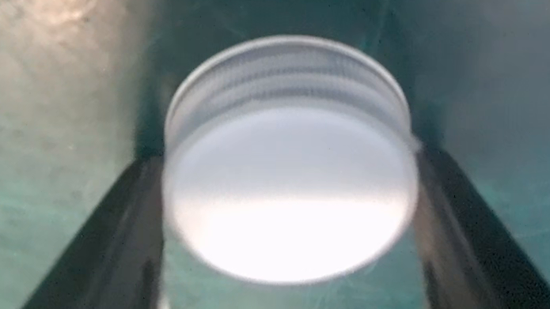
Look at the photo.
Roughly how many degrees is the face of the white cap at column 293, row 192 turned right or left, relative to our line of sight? 2° right
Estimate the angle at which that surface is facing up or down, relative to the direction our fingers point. 8° up
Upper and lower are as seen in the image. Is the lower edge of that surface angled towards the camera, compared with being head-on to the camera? No
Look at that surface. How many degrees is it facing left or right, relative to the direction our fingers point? 1° right
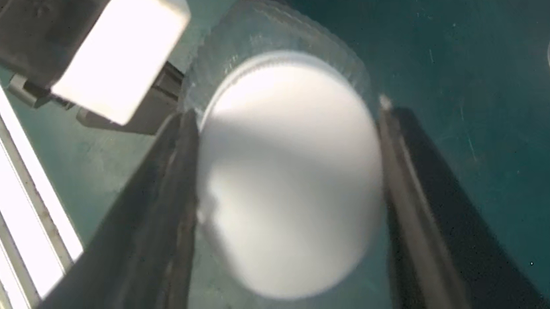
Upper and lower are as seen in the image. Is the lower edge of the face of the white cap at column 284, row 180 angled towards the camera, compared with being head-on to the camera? No
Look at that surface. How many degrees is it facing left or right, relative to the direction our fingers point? 3° right
